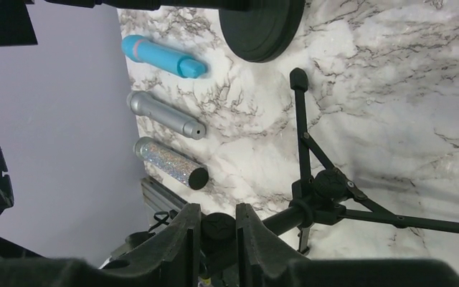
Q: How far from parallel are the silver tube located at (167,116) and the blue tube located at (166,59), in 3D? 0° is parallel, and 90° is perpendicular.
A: 4 deg
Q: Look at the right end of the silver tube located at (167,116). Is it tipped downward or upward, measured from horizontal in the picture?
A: Downward
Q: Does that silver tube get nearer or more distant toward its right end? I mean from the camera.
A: Nearer
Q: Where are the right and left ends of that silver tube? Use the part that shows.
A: (205,135) and (127,96)
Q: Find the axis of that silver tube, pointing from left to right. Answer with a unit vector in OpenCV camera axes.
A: [0.65, 0.31, -0.69]
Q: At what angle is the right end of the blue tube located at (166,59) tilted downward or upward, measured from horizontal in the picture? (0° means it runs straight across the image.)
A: 20 deg downward
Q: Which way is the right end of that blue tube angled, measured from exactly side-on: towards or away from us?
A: Towards us
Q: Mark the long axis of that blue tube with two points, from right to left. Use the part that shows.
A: (207,73) and (121,43)
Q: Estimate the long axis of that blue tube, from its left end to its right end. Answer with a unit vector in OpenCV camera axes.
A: [0.66, 0.37, -0.66]
